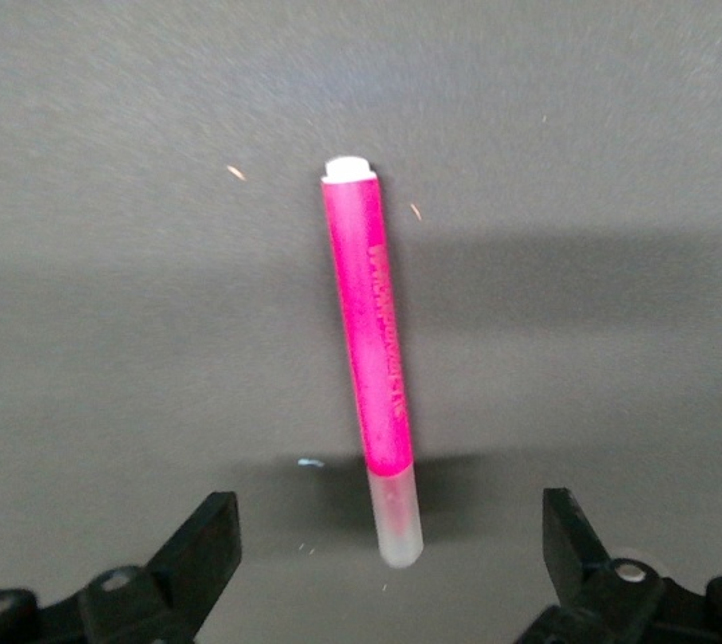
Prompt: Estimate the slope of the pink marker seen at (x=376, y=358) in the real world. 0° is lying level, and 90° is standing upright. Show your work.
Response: Ends: upper (x=348, y=155); lower (x=406, y=567)
Axis, lower to upper (right, down, forward): [-0.14, -0.95, -0.28]
Up: [-0.11, 0.27, -0.96]
Result: 2°.

